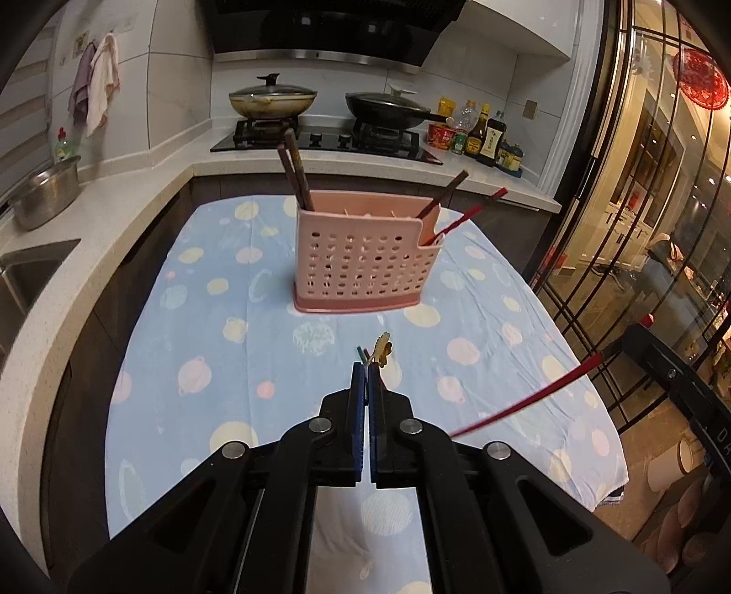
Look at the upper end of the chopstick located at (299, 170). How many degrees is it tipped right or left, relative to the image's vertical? 16 degrees left.
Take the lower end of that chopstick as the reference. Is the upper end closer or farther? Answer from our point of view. Closer.
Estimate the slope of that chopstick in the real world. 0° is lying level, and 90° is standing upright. 71 degrees.
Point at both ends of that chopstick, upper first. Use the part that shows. (287, 128) and (311, 211)
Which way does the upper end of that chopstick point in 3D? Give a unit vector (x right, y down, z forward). x=-0.14, y=-0.63, z=-0.76
